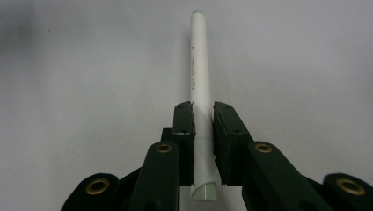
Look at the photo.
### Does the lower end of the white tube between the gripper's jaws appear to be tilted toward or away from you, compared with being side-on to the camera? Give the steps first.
Ends: lower x=204, y=200; upper x=198, y=9
Axis, upper to lower (right, down, forward): [-0.02, 0.83, -0.56]
Result: Toward me.

